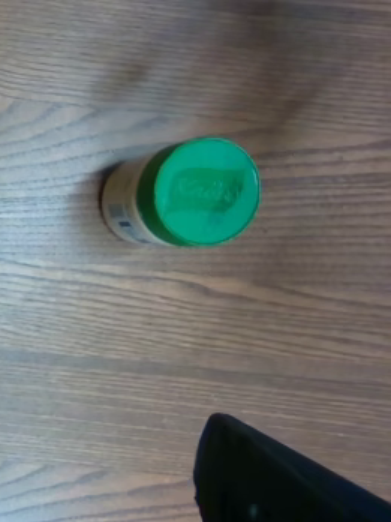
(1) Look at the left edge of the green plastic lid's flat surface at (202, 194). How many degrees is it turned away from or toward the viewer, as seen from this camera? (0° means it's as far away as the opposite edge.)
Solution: 30 degrees toward the viewer
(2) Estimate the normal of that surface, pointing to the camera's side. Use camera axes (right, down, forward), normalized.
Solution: [0.50, 0.09, -0.86]
